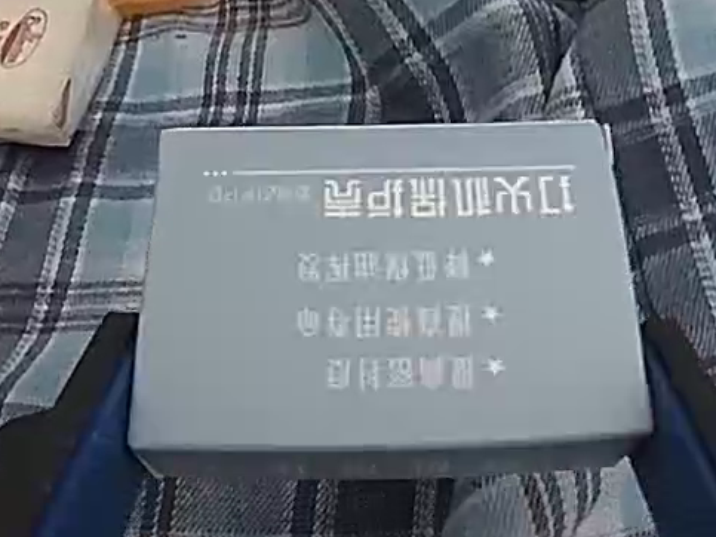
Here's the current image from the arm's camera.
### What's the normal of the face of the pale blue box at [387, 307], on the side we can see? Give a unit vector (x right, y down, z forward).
[-0.04, -0.43, -0.90]

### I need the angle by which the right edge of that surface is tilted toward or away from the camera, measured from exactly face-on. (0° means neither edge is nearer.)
1° toward the camera

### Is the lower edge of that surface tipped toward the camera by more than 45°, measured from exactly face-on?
no

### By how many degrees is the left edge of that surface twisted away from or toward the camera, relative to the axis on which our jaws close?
1° away from the camera

